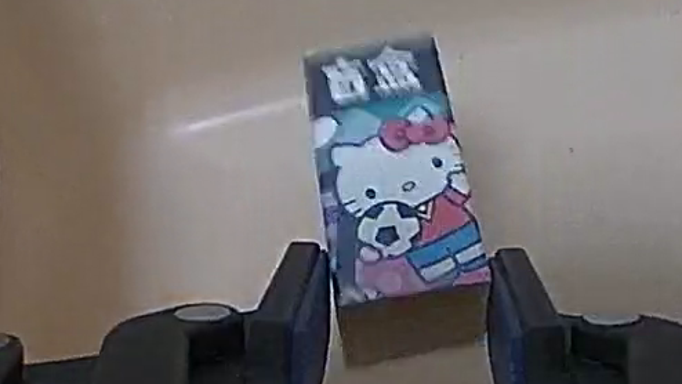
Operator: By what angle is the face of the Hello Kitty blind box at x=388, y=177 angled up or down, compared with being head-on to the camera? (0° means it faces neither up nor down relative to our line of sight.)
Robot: Up by 32 deg.
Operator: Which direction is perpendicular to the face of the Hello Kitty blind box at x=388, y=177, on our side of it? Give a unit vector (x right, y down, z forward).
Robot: x=-0.17, y=-0.52, z=-0.84
